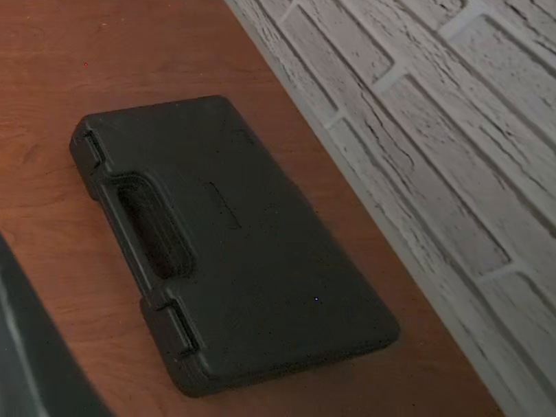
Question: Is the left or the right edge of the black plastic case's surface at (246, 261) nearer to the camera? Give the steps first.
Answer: Normal (right, down, forward): x=0.48, y=-0.47, z=-0.73
Result: left

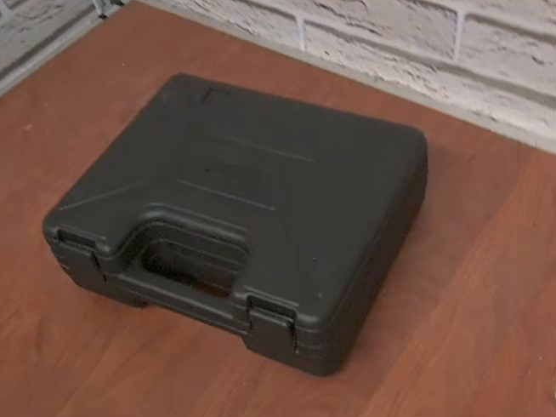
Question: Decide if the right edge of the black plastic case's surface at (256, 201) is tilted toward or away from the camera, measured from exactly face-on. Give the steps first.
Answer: Normal (right, down, forward): x=-0.18, y=-0.72, z=-0.67
Result: toward

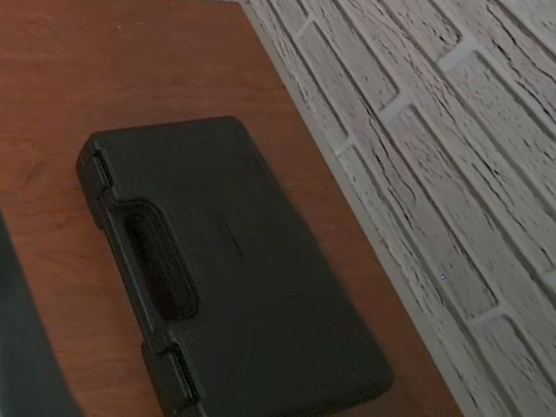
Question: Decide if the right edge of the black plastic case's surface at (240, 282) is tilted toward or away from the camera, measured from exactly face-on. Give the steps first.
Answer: Normal (right, down, forward): x=0.48, y=-0.48, z=-0.73
Result: away

